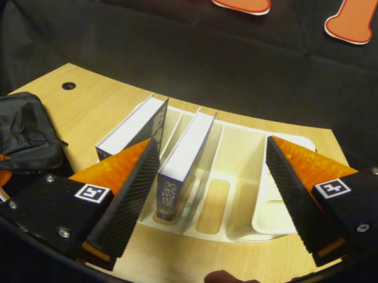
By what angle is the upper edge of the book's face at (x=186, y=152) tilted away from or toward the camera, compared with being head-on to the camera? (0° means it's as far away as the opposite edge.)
40 degrees away.
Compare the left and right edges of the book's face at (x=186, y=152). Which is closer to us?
Left.
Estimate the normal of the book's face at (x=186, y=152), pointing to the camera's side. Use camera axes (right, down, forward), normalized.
[0.17, -0.67, -0.72]
